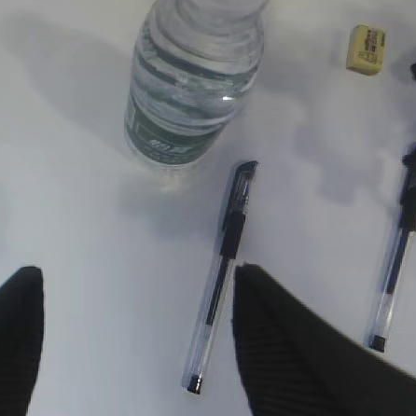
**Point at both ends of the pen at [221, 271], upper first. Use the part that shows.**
[249, 160] and [191, 391]

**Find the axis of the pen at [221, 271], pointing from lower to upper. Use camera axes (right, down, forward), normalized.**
(0.26, -0.95, 0.20)

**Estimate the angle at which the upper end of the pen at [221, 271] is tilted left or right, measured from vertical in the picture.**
14° right

